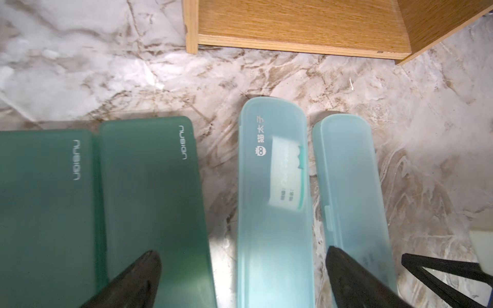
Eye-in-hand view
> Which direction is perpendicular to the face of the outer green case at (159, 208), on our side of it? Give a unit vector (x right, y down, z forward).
x=0.29, y=-0.18, z=-0.94
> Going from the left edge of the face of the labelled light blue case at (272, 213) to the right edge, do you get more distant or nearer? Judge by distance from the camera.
More distant
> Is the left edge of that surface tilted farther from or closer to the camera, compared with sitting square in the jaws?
Closer
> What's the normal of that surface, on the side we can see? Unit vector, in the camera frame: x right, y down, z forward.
x=0.30, y=-0.16, z=-0.94
